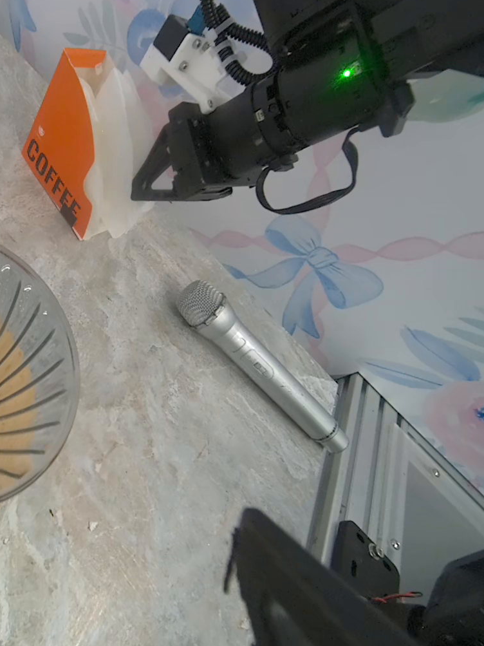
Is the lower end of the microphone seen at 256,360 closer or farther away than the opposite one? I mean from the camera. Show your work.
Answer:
Ends: lower 344,448; upper 184,288
Axis, upper to lower (right, down, forward): (0.63, 0.66, 0.41)
Result: Farther away.
